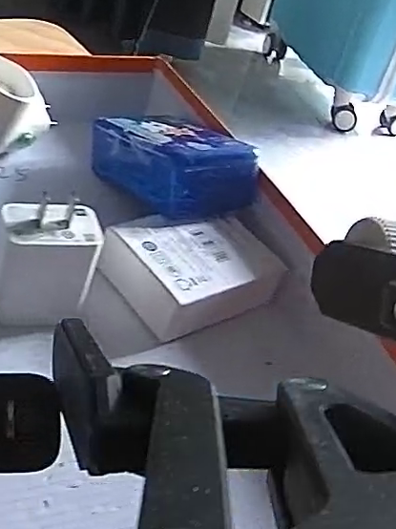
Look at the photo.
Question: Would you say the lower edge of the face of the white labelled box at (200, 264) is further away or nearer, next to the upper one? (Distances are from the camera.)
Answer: nearer

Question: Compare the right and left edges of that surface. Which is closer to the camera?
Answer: left

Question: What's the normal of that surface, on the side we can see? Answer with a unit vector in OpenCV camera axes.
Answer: x=0.31, y=-0.75, z=-0.58

